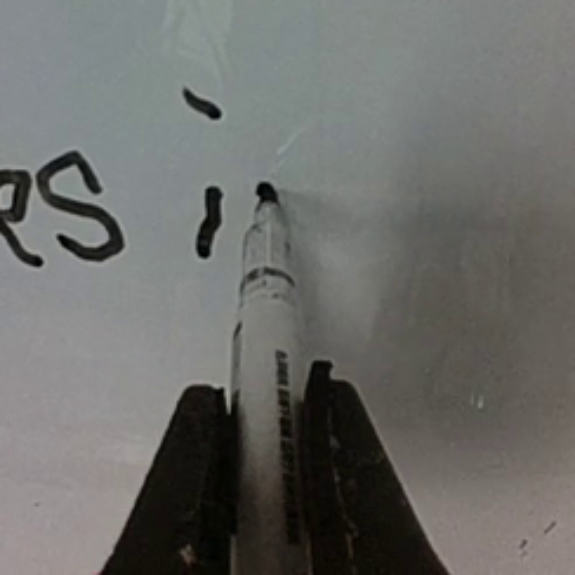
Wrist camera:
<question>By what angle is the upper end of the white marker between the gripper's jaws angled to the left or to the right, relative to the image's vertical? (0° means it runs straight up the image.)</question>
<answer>0°</answer>
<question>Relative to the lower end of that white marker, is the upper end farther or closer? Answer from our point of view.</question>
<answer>Farther</answer>
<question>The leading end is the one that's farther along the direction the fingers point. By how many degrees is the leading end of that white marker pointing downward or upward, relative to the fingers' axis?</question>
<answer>14° downward</answer>
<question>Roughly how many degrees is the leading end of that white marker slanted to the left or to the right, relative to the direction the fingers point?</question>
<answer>0°</answer>
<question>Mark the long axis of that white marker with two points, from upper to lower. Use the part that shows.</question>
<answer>(267, 184) and (268, 574)</answer>
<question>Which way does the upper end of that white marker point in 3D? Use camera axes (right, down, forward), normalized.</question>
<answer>[-0.02, -0.52, 0.85]</answer>
